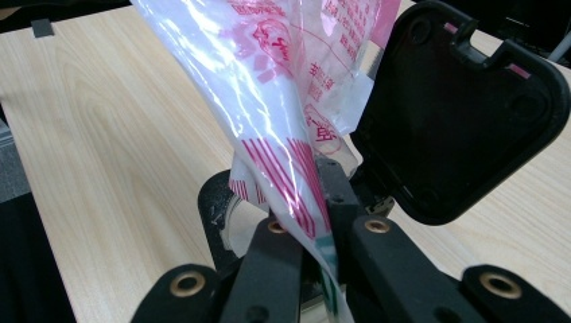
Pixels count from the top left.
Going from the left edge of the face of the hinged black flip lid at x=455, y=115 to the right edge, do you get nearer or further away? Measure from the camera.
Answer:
Nearer.
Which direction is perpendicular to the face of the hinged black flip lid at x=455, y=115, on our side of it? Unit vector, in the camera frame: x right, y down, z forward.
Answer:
x=-0.86, y=0.19, z=-0.48
